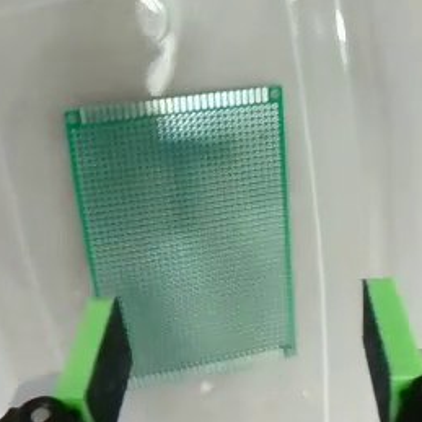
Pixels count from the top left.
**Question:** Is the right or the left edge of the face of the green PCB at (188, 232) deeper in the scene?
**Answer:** Right

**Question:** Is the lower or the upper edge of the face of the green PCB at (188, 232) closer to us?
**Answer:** Upper

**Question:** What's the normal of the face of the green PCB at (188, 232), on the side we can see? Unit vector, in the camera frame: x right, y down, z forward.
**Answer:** (0.21, 0.37, -0.91)

